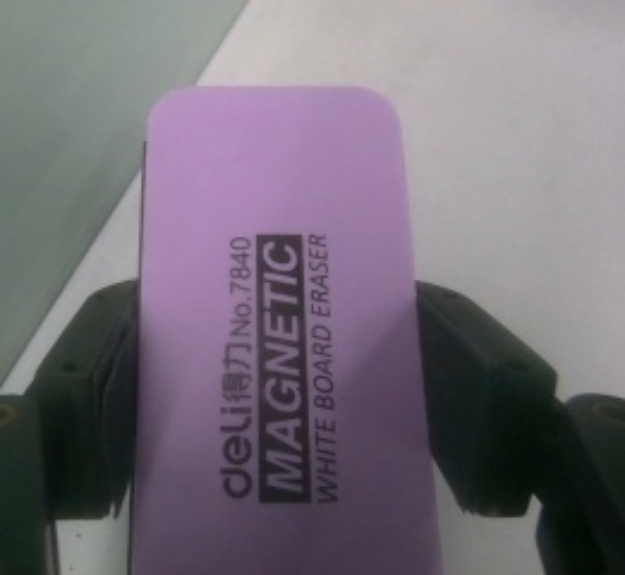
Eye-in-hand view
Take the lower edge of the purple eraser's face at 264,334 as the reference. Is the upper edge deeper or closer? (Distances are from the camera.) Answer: deeper
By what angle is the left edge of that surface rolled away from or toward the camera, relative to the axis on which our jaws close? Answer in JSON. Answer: {"direction": "toward", "degrees": 2}
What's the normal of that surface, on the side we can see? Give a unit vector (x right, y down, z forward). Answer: x=0.20, y=-0.23, z=-0.95
